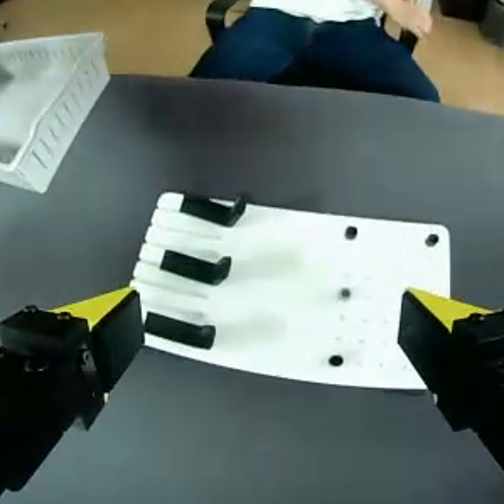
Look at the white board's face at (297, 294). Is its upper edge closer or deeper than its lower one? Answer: Deeper
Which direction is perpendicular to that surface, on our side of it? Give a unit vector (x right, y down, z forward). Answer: [-0.13, -0.35, -0.93]
